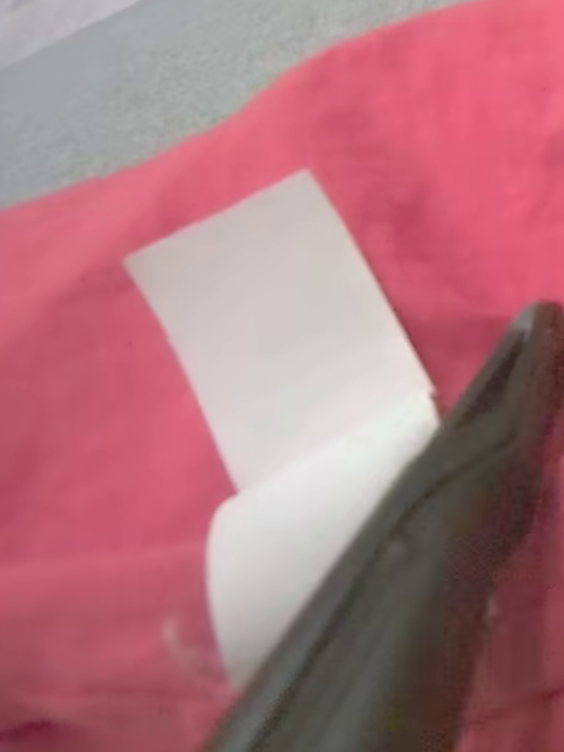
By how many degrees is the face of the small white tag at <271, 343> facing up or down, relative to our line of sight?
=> up by 13°
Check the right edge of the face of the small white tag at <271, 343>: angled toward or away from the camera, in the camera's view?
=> toward the camera
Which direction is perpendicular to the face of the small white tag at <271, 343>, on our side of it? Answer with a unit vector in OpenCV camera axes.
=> [-0.39, -0.16, -0.90]
